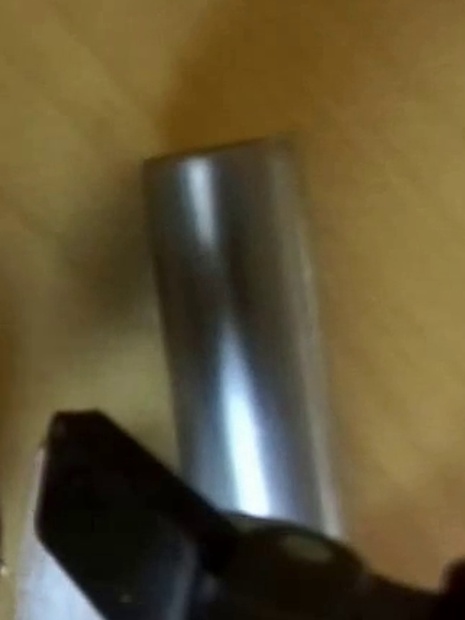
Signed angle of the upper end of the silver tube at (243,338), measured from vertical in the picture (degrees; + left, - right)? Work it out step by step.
Ends: upper (223,146); lower (263,535)
Result: 6
